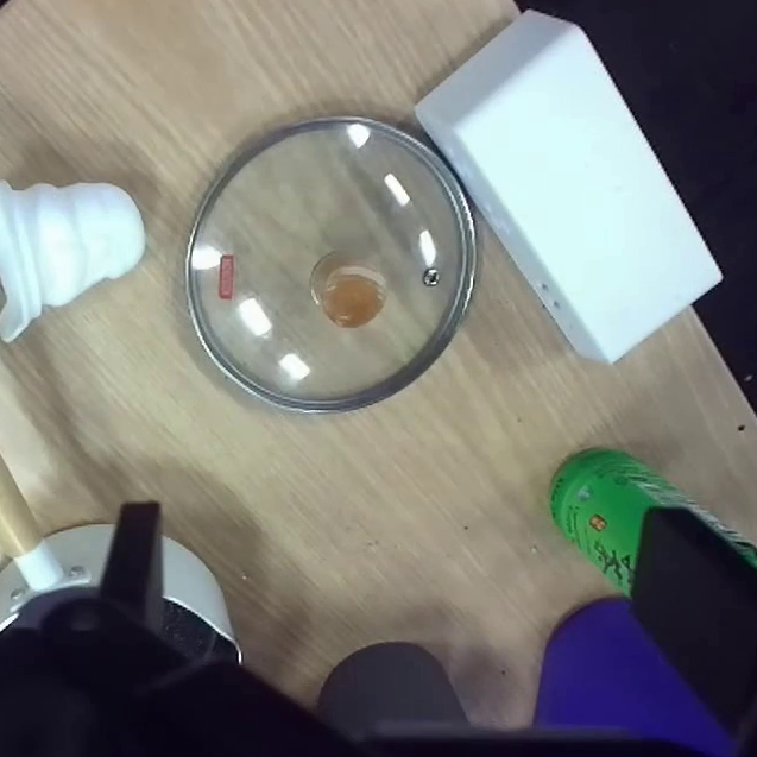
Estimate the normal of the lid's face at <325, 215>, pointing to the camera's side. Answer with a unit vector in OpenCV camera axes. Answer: (0.26, 0.32, -0.91)
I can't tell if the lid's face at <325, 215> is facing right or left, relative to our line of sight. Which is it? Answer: right
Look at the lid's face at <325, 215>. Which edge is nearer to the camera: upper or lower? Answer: the upper edge
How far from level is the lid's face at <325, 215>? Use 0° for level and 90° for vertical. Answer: 1°
